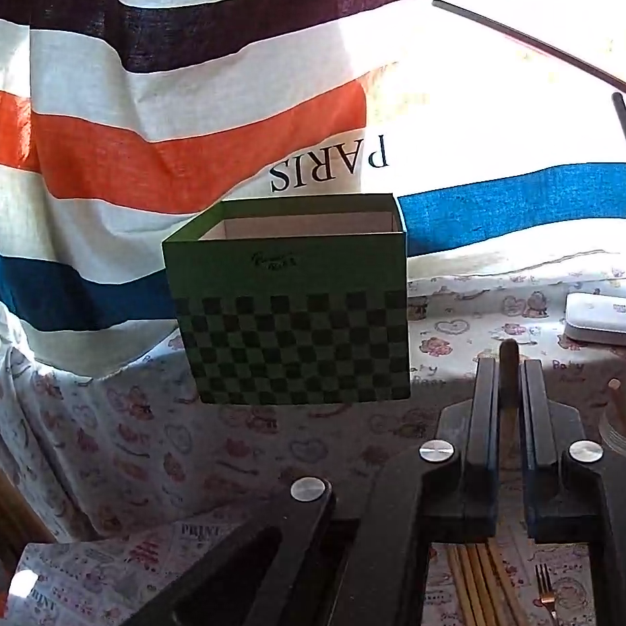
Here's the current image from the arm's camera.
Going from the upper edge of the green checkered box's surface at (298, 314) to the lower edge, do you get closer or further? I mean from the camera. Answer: further
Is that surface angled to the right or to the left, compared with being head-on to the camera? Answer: left
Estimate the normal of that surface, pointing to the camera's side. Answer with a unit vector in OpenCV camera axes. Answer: (-0.12, 0.46, -0.88)
